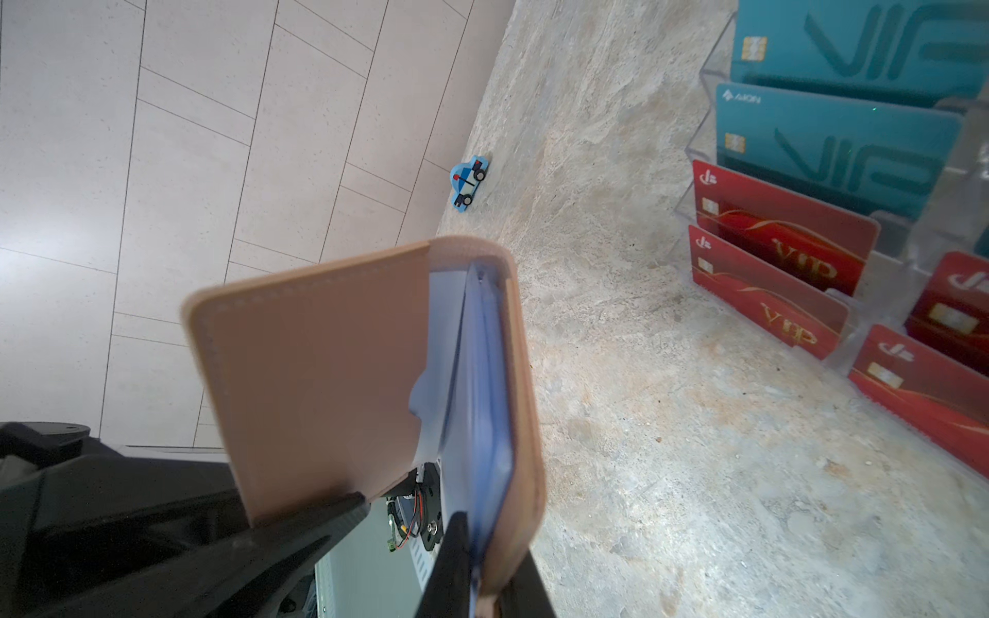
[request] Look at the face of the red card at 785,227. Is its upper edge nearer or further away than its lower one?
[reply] nearer
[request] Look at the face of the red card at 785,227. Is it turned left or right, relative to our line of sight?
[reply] left
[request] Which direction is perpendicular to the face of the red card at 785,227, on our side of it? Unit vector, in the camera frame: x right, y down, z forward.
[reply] x=-0.80, y=0.59, z=0.03
